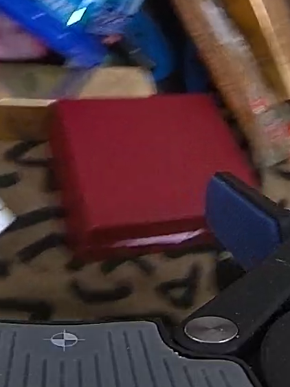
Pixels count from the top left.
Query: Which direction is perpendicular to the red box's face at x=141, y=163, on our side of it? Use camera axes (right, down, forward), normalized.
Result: (0.30, -0.53, -0.79)
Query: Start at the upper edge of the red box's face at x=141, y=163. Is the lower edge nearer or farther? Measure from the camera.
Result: Nearer
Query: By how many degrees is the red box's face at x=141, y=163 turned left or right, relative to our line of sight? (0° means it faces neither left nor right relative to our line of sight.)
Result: 21 degrees right
